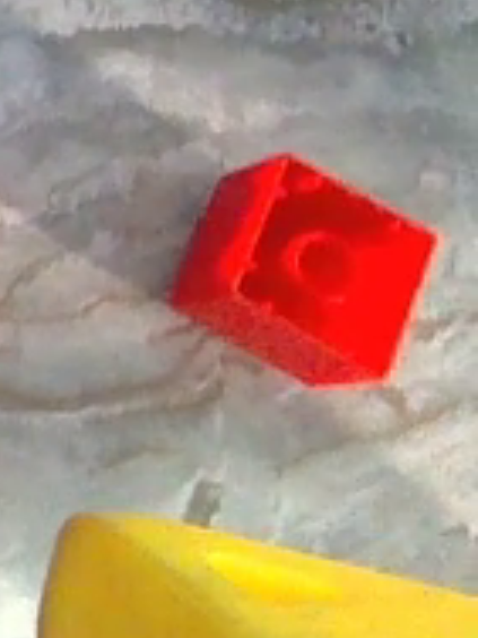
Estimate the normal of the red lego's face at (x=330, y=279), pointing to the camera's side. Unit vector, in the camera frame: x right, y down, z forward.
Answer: x=0.43, y=-0.22, z=-0.87
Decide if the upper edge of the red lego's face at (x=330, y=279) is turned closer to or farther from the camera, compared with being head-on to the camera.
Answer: Farther
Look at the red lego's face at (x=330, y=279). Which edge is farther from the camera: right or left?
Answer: The right edge
